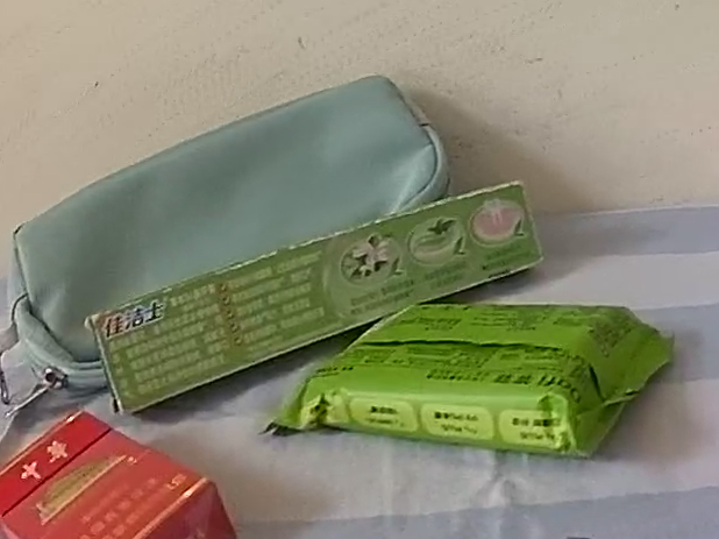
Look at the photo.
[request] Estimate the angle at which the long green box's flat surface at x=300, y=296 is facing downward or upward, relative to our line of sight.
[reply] Upward by 4 degrees.
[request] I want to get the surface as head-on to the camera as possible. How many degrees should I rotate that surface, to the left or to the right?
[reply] Turn it to the left by 11 degrees.
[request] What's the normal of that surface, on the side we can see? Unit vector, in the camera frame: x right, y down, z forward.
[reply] (0.26, -0.10, -0.96)
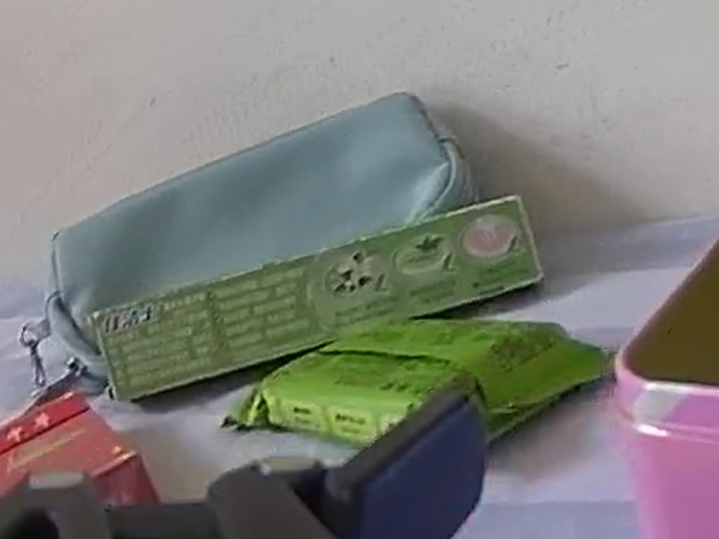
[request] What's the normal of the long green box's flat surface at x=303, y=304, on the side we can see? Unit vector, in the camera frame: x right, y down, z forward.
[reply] (-0.01, -0.11, -0.99)
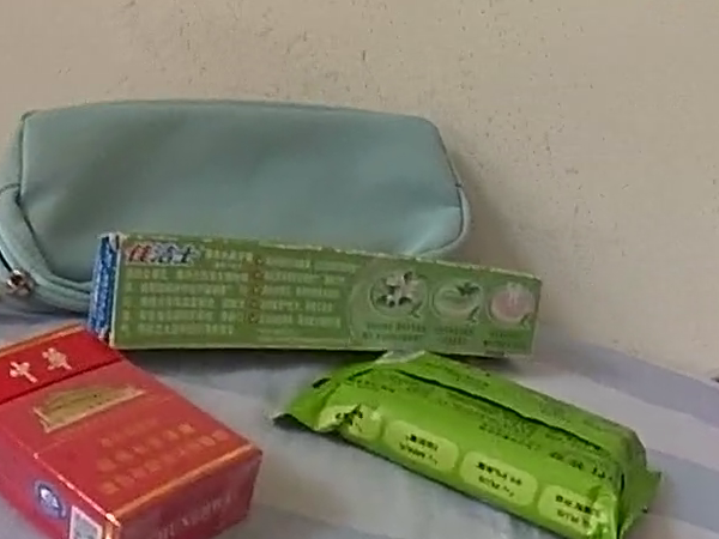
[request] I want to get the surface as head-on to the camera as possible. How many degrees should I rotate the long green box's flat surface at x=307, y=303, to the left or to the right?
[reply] Turn it to the left by 28 degrees.
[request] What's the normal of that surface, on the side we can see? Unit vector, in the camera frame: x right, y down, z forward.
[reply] (0.52, 0.02, -0.85)
